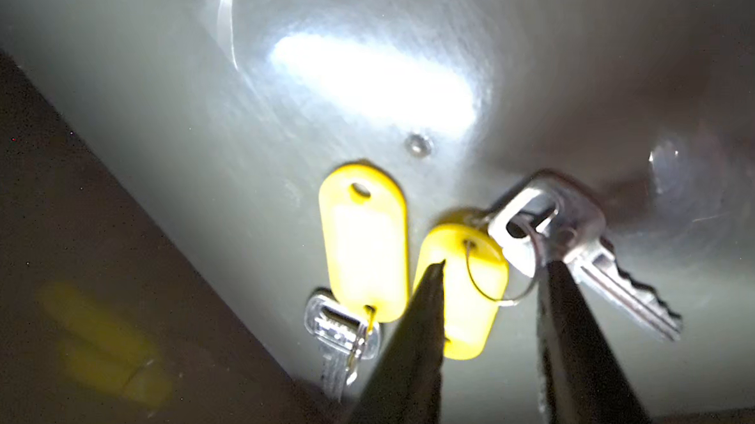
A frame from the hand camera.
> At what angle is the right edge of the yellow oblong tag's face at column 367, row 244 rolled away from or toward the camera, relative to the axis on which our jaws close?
toward the camera by 10°
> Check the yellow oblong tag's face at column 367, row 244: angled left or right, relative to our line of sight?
left
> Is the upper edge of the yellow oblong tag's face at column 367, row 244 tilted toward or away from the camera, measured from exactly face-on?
toward the camera
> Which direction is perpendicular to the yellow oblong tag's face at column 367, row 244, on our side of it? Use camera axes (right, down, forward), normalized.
x=-0.38, y=0.66, z=-0.65
